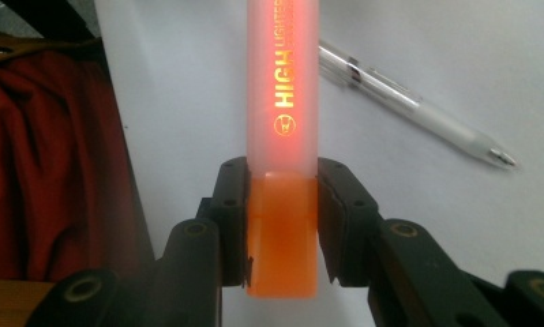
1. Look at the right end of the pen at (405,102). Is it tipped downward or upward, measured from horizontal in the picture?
downward
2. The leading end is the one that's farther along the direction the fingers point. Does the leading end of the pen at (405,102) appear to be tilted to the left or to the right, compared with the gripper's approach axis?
to the left
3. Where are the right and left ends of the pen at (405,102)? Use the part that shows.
(515,167) and (315,48)
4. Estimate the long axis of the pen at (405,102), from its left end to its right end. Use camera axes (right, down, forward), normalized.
x=0.80, y=0.57, z=-0.16
